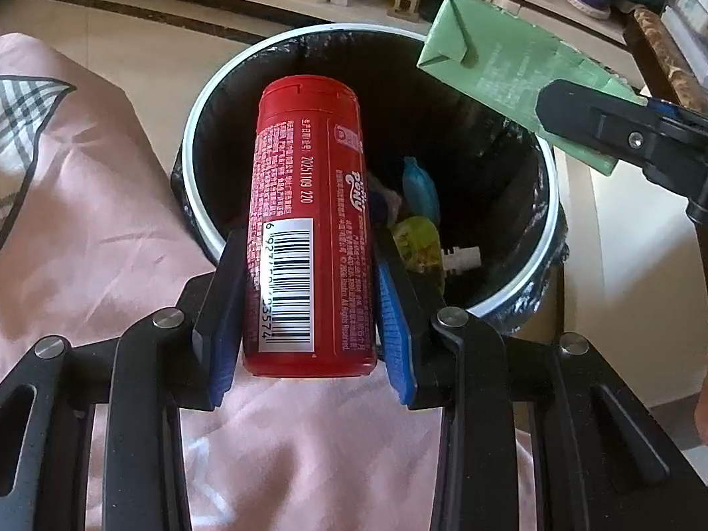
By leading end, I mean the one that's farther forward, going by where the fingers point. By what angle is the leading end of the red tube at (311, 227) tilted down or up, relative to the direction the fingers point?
39° up.
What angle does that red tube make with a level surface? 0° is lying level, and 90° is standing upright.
1°.
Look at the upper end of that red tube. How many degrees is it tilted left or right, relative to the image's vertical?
1° right.
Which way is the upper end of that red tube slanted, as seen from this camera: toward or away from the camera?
Away.
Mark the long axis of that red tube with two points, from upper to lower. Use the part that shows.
(314, 75) and (307, 377)
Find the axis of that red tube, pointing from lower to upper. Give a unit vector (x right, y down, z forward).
x=-0.03, y=-0.95, z=0.30
